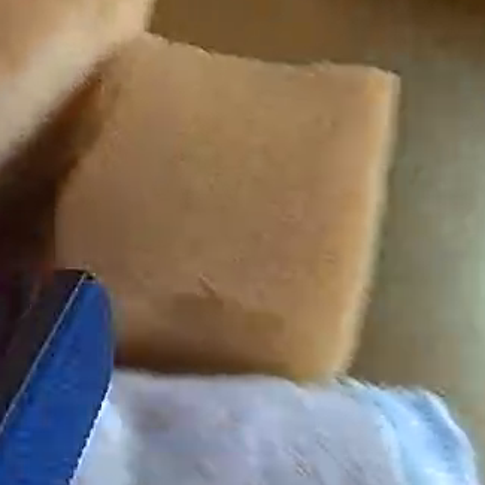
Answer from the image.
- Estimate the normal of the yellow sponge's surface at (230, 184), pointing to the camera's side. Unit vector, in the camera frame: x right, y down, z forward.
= x=0.19, y=-0.51, z=-0.84
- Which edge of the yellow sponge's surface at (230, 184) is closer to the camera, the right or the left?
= left
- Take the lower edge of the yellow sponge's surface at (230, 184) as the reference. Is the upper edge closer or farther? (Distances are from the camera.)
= farther
